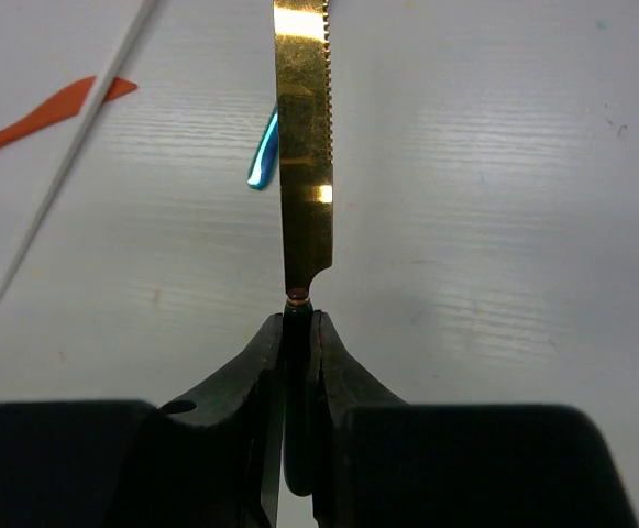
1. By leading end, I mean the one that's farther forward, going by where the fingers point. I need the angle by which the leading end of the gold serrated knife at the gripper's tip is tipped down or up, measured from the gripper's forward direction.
Up by 68 deg
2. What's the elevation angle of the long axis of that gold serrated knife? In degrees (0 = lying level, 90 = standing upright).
17 deg
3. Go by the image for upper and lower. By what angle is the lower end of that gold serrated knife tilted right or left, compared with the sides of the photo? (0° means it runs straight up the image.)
Right by 2 deg
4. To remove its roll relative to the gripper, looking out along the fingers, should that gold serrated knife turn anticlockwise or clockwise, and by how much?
0 deg
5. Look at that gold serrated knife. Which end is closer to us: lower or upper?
Upper
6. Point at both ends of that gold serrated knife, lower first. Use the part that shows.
x=310, y=305 and x=302, y=0
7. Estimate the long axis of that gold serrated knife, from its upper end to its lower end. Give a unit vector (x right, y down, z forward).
(0.01, 0.89, 0.46)
